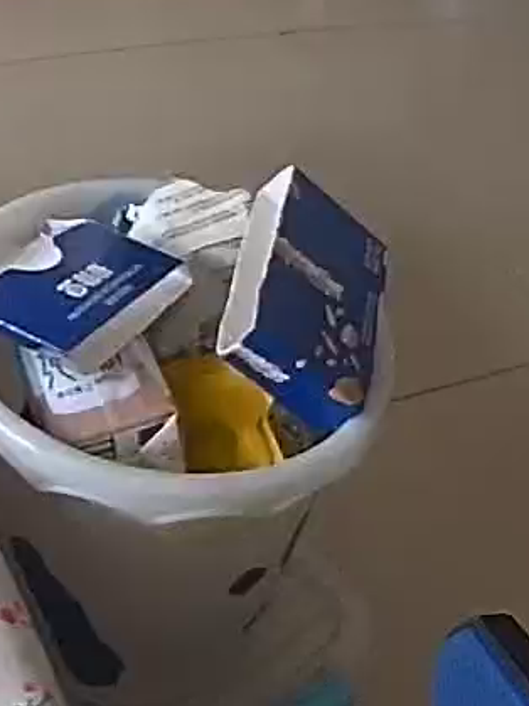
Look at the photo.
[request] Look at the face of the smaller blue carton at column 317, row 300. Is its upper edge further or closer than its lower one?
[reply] Further.
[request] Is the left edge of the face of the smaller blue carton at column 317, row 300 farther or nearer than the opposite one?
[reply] Nearer.
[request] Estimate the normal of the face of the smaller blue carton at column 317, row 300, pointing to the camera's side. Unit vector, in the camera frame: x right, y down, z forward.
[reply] [0.68, -0.38, -0.63]
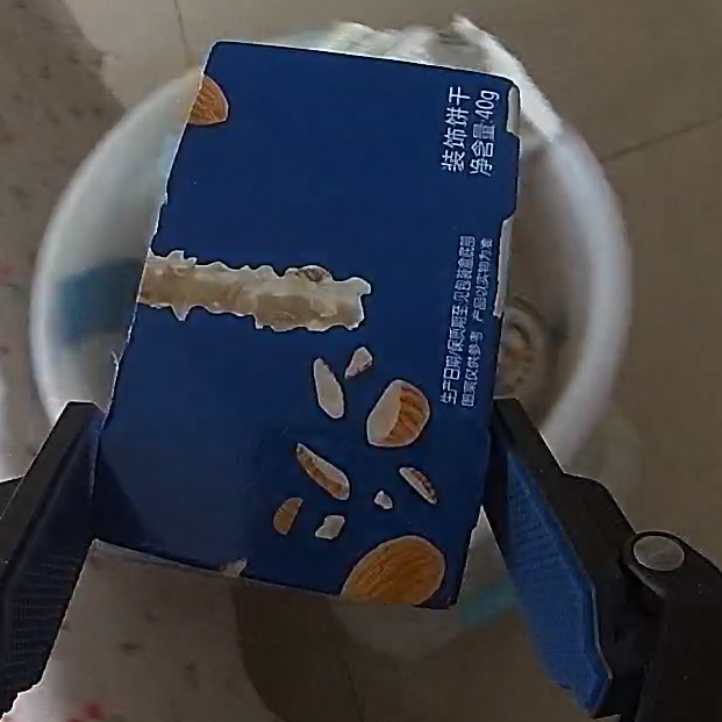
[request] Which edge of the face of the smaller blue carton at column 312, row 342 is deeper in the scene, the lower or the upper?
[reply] Upper.
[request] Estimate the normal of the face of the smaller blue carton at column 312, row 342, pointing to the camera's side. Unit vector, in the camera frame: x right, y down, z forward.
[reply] [-0.01, -0.13, -0.99]
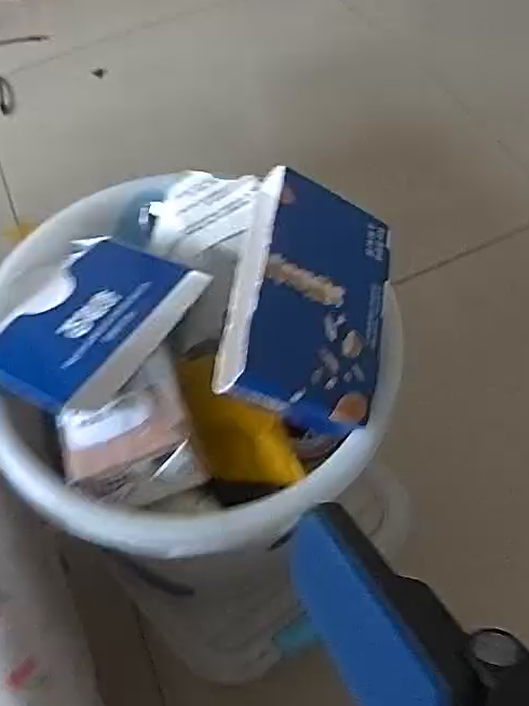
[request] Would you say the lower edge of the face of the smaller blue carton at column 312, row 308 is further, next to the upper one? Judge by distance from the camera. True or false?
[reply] False.
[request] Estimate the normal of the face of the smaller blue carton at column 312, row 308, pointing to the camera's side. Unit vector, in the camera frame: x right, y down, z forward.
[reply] [0.52, -0.24, -0.82]
